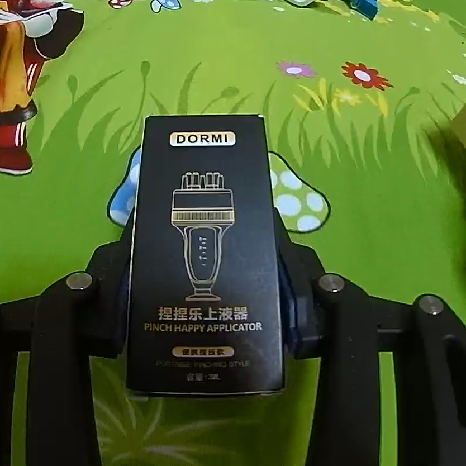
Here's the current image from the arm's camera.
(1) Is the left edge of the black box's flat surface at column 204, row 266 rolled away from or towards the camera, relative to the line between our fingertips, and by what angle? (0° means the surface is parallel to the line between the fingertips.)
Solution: away by 2 deg
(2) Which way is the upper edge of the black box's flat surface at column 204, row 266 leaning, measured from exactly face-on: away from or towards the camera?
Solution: away
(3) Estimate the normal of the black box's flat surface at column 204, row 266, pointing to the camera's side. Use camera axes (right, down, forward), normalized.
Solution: (0.06, -0.29, -0.96)
